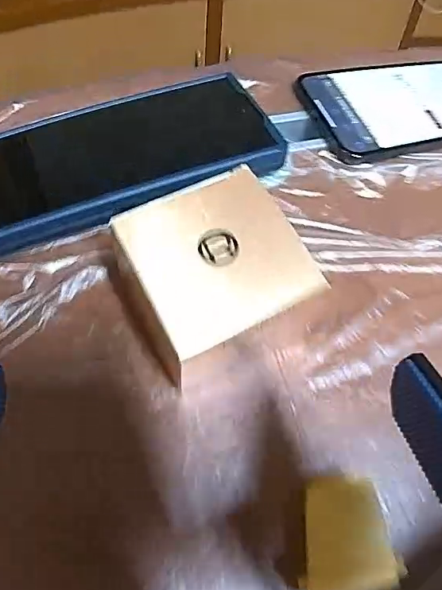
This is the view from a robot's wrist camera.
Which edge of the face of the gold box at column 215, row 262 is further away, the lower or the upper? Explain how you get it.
Normal (right, down, forward): [0.10, -0.37, -0.92]
Result: the upper edge
